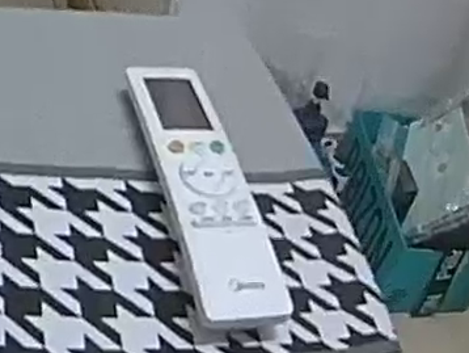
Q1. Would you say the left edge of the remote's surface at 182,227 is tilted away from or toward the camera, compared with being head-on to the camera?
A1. toward

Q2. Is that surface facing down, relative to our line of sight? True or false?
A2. false

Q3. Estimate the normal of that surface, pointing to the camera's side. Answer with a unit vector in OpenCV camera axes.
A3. [0.30, -0.75, -0.59]

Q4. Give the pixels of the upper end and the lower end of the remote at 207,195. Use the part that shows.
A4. 152,56 and 250,336

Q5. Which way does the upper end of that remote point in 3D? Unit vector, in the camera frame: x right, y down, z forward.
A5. [-0.33, -0.66, 0.67]

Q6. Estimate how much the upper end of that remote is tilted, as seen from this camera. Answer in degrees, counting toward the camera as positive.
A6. -44

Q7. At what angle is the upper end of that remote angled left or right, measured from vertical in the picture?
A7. left by 19 degrees

